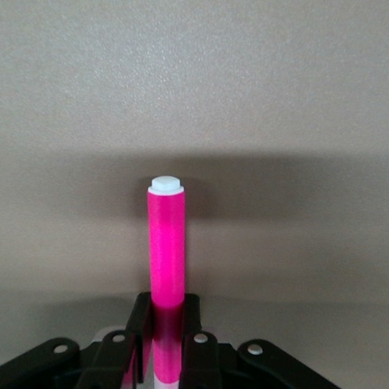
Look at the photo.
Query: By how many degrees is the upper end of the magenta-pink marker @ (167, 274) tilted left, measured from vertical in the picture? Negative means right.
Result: 0
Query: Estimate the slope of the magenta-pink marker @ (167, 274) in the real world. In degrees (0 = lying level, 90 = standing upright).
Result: 1 degree.
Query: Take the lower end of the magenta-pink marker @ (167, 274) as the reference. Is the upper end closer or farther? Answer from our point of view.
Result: Closer.
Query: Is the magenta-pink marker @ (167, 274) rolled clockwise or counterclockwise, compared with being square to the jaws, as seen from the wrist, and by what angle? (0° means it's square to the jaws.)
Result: 2 degrees clockwise.
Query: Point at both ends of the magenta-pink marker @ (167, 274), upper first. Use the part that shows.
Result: (166, 176) and (167, 388)
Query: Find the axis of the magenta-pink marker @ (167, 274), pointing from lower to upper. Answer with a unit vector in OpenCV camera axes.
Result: [0.02, -0.95, -0.32]
